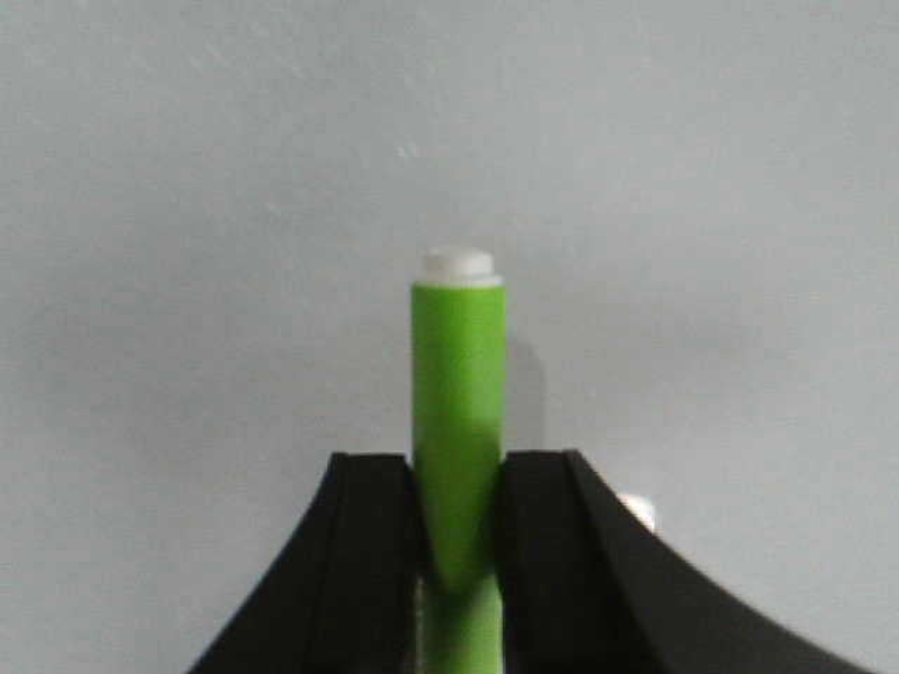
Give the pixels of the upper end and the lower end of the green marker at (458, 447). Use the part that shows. (456, 247) and (461, 673)
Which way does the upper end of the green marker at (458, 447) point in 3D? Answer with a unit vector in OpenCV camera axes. [-0.01, -0.98, -0.22]
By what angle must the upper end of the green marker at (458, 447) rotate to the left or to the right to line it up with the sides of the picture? Turn it right by 1°.
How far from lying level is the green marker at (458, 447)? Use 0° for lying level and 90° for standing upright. 4°.
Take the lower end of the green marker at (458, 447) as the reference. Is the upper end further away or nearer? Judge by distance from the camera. Nearer.
